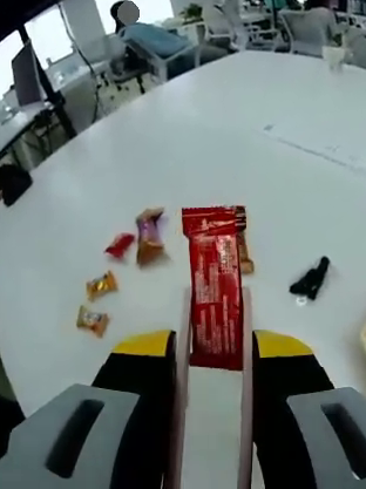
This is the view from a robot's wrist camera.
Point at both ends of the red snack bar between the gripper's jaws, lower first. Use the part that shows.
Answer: (218,371) and (212,207)
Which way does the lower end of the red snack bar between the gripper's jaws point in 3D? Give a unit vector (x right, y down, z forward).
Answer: (-0.02, 0.94, -0.34)
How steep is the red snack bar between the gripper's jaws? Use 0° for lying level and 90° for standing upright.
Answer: 15 degrees
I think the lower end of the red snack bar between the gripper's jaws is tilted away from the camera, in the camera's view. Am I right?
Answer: no
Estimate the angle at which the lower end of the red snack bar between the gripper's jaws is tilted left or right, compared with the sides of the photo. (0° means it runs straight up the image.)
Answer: 2 degrees right
